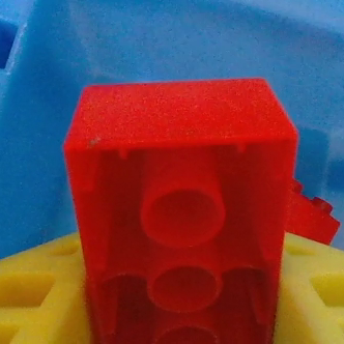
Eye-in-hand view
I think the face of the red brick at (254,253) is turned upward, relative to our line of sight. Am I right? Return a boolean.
false

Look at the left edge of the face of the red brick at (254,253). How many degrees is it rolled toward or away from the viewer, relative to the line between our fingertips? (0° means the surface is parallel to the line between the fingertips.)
4° toward

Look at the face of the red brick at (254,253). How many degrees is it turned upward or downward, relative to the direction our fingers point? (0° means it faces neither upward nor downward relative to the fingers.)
3° up

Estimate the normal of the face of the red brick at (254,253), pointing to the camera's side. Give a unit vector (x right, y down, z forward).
[0.05, 0.55, -0.83]

